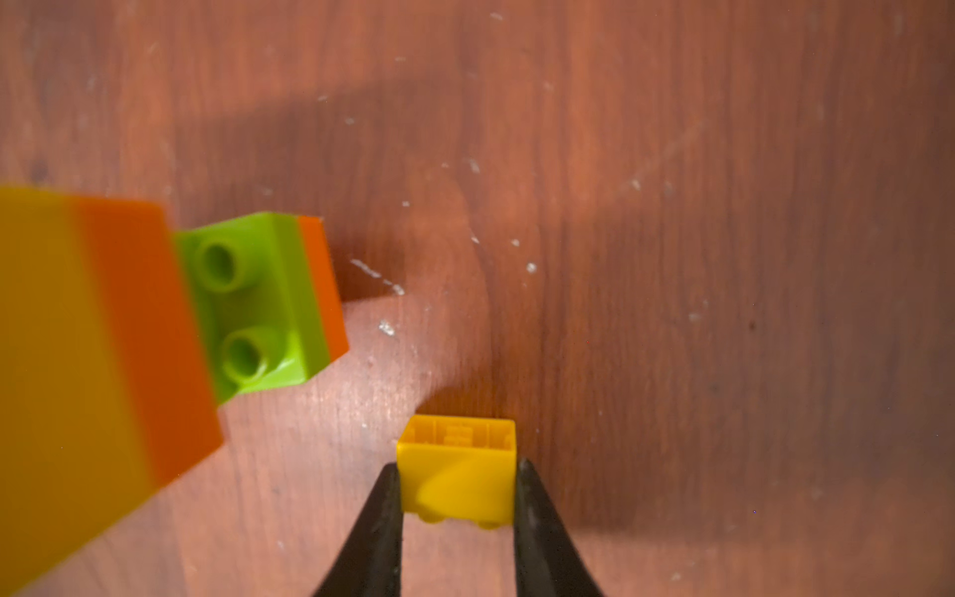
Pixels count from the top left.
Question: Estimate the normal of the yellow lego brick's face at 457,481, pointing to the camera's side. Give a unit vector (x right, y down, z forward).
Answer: [-0.05, 0.25, -0.97]

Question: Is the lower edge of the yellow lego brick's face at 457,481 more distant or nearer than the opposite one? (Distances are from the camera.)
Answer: More distant

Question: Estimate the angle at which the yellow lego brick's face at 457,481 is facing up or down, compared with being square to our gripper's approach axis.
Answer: Up by 13°

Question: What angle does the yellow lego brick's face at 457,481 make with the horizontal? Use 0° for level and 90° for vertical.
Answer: 6°

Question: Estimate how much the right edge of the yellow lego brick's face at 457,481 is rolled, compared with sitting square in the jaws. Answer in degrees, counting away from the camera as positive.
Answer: -5

